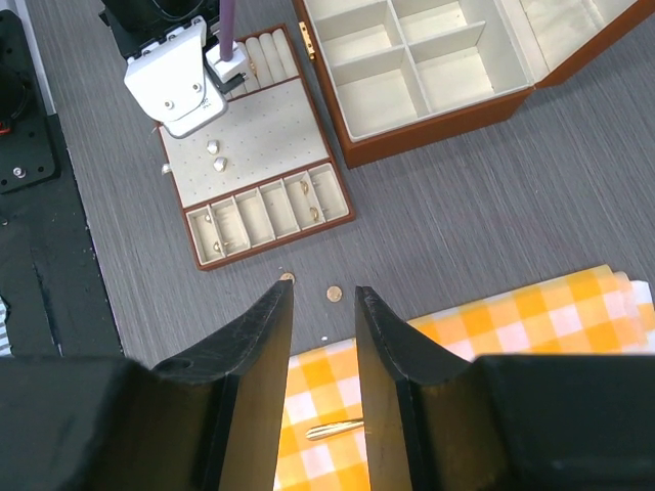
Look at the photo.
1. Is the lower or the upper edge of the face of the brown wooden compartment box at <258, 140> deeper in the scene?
Upper.
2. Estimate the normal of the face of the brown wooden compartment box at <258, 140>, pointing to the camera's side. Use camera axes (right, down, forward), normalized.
x=-0.03, y=-0.14, z=-0.99
